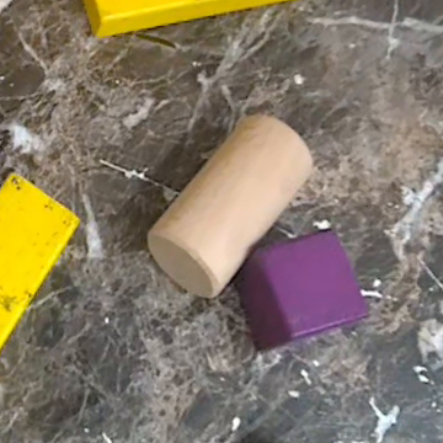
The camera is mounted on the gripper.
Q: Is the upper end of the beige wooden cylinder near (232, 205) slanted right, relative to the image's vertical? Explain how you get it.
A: Ends: upper (291, 129); lower (173, 279)
Result: yes
